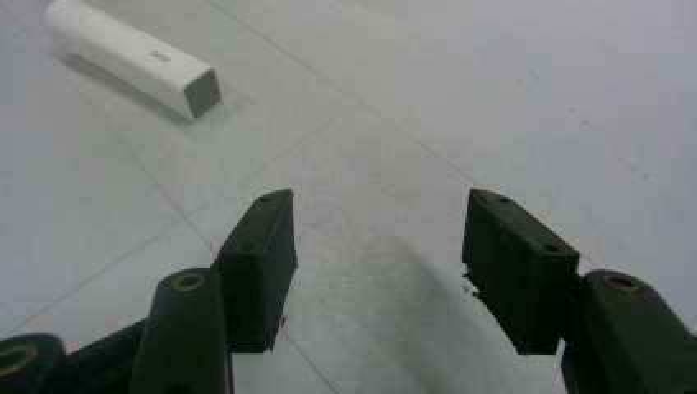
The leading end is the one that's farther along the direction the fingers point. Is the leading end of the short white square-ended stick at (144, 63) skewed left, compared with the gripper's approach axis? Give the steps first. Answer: Ends: left (45, 13); right (220, 100)
Axis, right to left (right, down, forward): (-0.87, -0.45, 0.21)
Fingers: (-0.01, -0.31, 0.95)
Result: Yes.
